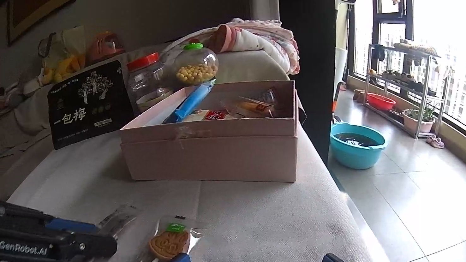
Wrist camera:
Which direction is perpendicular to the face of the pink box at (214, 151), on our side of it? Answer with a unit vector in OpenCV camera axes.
[-0.21, 0.38, -0.90]
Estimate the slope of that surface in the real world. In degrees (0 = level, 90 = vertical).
90°
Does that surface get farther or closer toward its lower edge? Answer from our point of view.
Farther
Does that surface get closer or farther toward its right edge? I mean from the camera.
Closer
